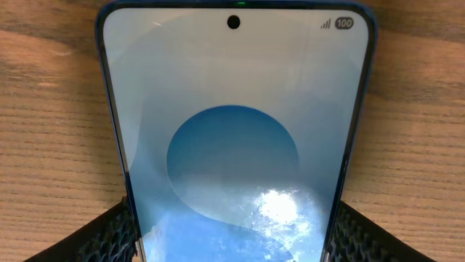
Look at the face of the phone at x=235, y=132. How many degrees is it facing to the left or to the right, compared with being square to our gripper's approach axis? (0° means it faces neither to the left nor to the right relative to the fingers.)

left by 1 deg

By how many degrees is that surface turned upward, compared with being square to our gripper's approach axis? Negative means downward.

2

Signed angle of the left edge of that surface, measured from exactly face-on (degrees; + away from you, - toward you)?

1

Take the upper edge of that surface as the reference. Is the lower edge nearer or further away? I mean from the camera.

further away

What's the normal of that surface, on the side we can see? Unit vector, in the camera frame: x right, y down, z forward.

[-0.03, 0.40, -0.92]

